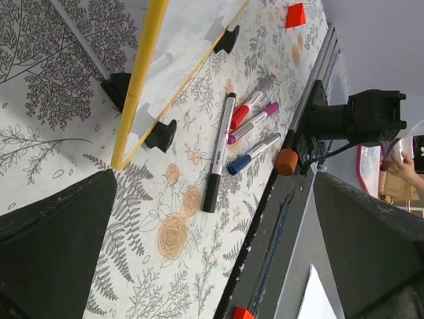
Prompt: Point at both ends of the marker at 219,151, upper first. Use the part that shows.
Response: 231,92 and 207,212

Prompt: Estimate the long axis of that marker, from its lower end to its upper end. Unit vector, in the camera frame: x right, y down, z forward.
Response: x=0.19, y=-0.93, z=0.30

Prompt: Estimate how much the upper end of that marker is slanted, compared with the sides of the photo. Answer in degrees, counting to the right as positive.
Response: 11

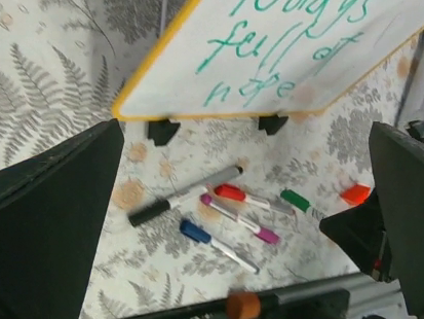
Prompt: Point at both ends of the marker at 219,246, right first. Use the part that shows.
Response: 258,270 and 180,223

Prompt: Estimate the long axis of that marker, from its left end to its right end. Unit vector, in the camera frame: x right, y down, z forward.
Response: x=0.60, y=0.47, z=0.64

